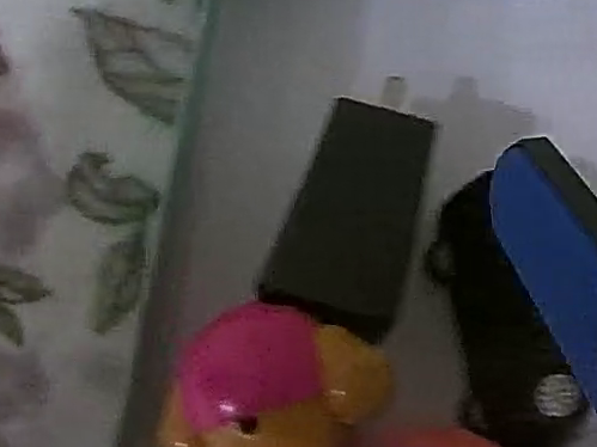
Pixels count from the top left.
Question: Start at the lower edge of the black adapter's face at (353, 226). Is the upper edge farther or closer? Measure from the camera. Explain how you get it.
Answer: Normal (right, down, forward): (0.02, -0.36, -0.93)
Result: farther

